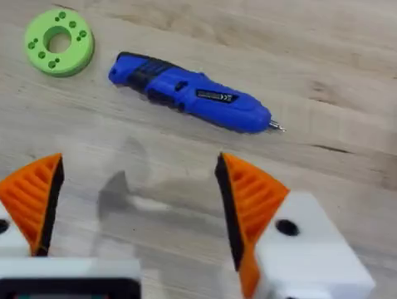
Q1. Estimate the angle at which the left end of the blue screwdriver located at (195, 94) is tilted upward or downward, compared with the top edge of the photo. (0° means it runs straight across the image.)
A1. upward by 21 degrees

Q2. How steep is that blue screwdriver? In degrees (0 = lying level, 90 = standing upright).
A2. 3 degrees

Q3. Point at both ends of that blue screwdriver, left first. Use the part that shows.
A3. (113, 62) and (284, 129)

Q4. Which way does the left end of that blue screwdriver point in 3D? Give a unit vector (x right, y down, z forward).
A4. x=-0.92, y=-0.39, z=-0.07

